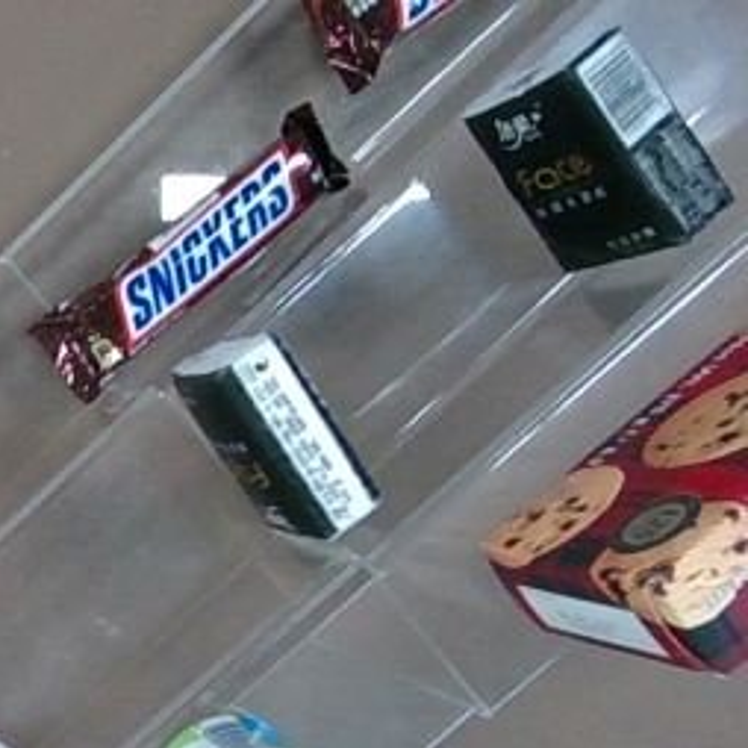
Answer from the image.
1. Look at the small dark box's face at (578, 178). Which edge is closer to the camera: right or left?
the right edge
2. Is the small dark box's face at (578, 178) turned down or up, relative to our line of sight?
down
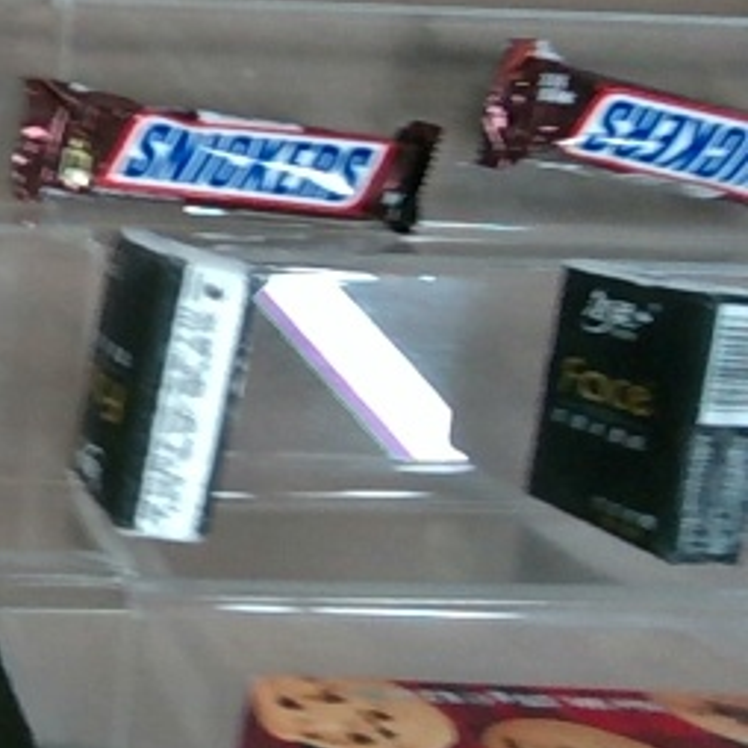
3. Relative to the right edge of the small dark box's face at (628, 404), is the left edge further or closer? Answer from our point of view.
further
